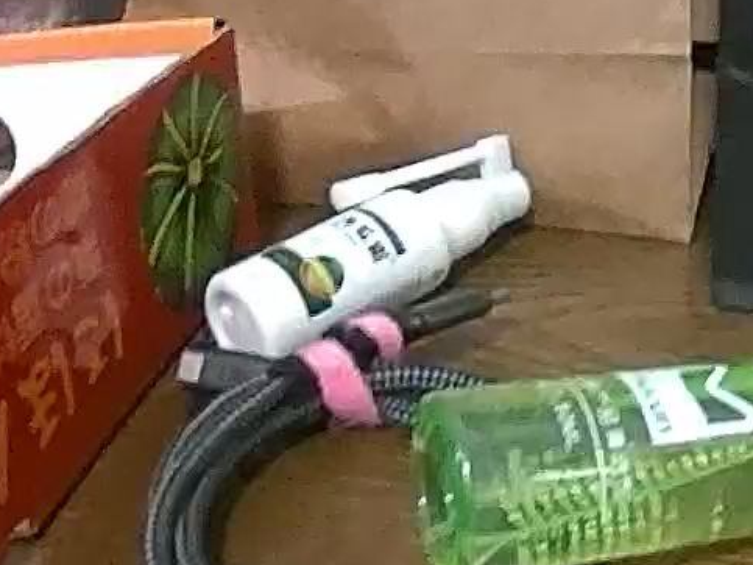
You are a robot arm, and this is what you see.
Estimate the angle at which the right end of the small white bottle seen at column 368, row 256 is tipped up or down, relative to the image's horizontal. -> 26° up
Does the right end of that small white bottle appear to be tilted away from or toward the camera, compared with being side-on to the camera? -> away from the camera
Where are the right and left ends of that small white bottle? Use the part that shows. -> column 527, row 181 and column 210, row 335
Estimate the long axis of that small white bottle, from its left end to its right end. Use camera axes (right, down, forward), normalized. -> x=0.72, y=-0.36, z=0.60
